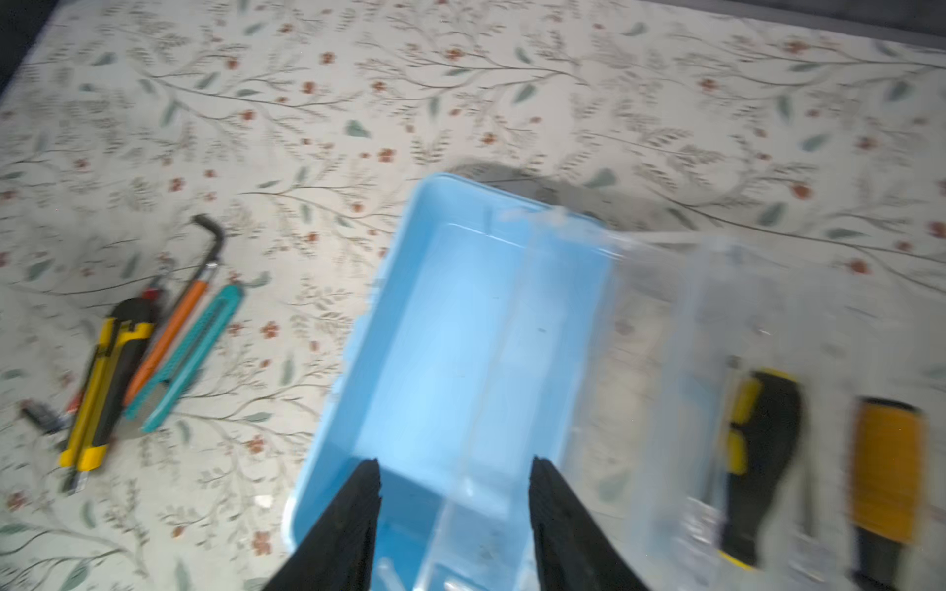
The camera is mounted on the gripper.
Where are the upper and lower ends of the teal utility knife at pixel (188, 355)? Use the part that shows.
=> (237, 284) and (128, 441)
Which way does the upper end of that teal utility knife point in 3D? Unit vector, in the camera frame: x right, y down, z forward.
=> x=0.49, y=-0.85, z=0.20
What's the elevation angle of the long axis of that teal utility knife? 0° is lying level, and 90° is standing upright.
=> 3°
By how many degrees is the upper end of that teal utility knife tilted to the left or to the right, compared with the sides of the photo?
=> 35° right
